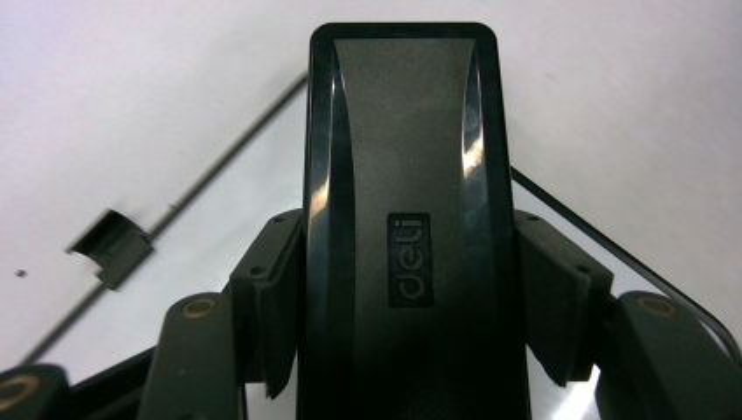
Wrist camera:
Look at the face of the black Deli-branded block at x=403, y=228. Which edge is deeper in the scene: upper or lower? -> The upper edge
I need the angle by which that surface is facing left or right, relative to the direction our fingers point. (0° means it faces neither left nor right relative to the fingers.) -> Left by 1°
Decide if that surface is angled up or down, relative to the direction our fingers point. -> Up
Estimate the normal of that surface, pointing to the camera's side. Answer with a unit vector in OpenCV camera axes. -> (-0.02, -0.19, -0.98)
